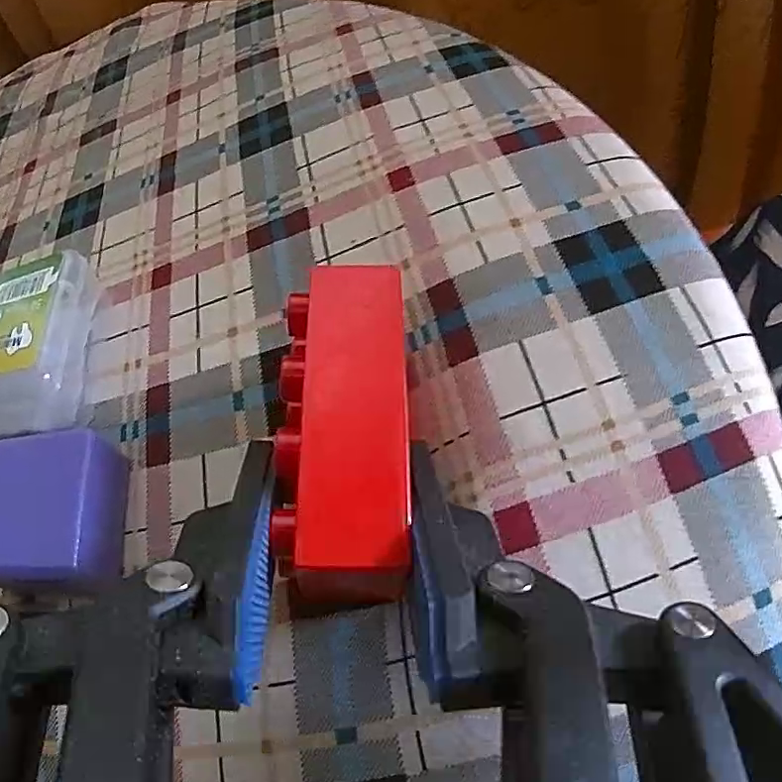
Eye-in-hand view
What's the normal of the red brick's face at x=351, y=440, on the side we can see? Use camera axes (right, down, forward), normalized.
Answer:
x=0.07, y=-0.49, z=-0.87
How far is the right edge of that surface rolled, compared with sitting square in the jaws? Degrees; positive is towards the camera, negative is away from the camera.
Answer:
1
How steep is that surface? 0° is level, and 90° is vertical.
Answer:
17°
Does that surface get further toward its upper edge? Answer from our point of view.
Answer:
yep
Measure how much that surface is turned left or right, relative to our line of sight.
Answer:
right by 1°
